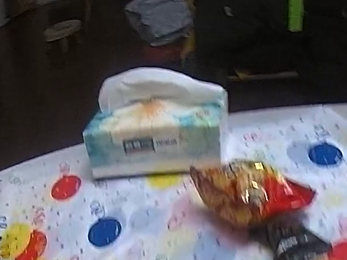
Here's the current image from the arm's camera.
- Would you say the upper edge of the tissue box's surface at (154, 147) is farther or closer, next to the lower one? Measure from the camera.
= closer
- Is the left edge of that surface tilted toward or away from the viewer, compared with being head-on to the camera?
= away
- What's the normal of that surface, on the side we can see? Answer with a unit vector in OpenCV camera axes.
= [-0.15, 0.51, -0.85]
